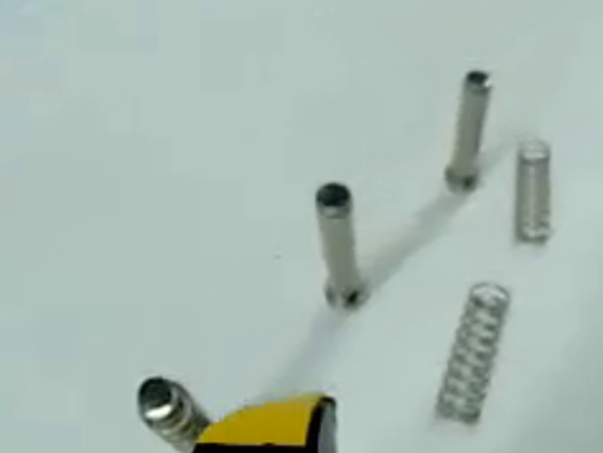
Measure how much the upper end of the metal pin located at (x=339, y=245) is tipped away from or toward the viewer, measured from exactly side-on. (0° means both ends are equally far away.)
55 deg toward.
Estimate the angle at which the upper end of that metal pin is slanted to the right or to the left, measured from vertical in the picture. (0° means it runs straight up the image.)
8 deg left.
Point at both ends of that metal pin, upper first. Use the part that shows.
(x=331, y=184) and (x=349, y=307)
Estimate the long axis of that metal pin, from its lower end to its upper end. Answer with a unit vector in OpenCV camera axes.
x=-0.12, y=-0.61, z=-0.78
